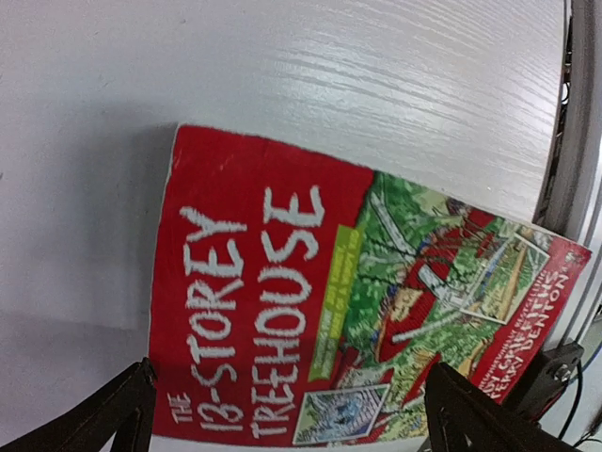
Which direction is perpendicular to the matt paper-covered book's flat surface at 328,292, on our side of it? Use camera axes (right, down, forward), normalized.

x=0.20, y=0.37, z=-0.91

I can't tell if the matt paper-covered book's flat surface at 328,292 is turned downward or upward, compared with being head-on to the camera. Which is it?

Down.

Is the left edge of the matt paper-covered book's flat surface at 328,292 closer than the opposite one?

Yep.

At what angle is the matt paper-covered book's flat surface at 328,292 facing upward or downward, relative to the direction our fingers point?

Up by 4 degrees.

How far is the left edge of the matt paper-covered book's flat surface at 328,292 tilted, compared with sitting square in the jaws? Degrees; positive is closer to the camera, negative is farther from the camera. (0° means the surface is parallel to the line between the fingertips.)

10

